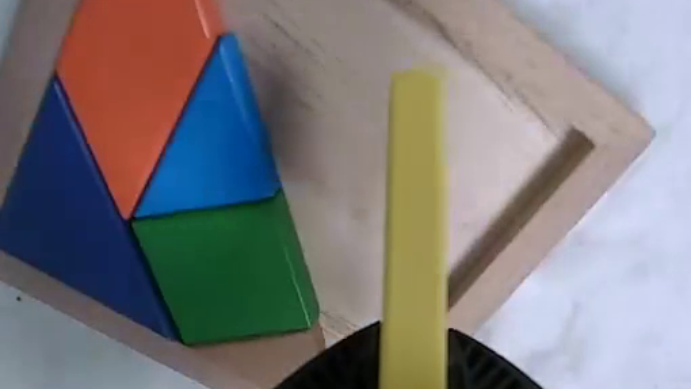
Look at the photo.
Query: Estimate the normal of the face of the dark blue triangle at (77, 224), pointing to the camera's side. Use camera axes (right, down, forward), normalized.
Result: (-0.19, 0.36, -0.91)
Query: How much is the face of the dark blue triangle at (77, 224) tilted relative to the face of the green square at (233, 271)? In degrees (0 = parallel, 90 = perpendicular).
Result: 0°
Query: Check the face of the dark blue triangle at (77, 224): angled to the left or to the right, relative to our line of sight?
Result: to the left
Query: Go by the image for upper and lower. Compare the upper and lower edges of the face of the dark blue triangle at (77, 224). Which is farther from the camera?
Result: the lower edge
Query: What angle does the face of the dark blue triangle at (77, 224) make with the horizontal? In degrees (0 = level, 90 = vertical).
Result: 1°
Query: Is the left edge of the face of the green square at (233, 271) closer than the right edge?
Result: nope
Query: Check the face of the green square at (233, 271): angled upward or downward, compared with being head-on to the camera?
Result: downward
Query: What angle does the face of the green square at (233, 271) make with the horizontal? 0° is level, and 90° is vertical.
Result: 1°
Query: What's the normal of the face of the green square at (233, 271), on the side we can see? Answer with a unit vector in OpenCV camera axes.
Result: (-0.18, 0.36, -0.91)
